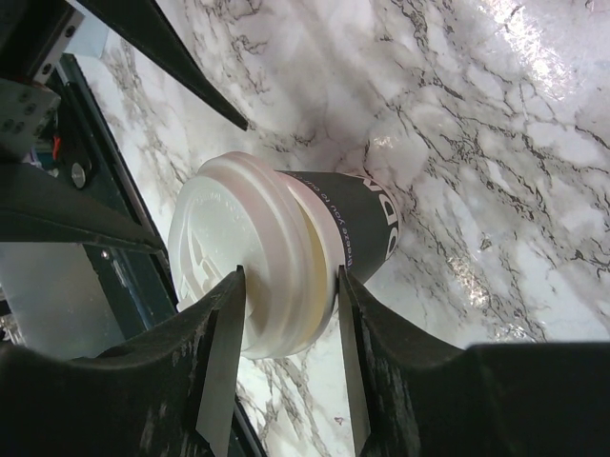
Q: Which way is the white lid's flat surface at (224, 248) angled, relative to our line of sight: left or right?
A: Left.
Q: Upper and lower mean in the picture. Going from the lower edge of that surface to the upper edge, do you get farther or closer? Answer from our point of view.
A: Closer.
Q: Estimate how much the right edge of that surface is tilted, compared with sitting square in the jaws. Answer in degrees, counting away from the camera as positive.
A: -40
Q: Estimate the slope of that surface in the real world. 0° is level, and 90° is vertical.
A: 6 deg.
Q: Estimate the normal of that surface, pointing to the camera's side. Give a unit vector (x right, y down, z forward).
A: (-0.65, 0.15, -0.75)
